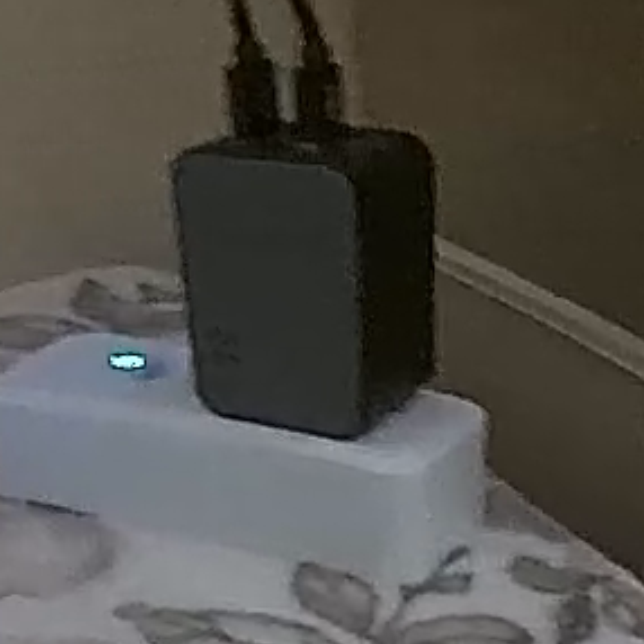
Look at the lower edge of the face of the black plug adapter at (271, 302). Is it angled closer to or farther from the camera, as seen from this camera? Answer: farther
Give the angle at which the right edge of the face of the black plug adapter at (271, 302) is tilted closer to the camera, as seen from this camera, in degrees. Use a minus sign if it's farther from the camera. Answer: 27
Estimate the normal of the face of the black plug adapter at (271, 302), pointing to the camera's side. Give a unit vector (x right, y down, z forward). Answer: [-0.40, 0.34, -0.85]
